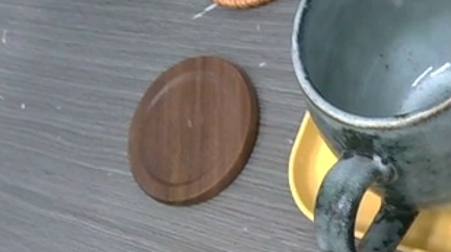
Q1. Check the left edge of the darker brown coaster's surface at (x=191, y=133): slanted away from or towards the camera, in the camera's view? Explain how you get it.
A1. Normal (right, down, forward): (-0.58, -0.40, -0.71)
Result: away from the camera

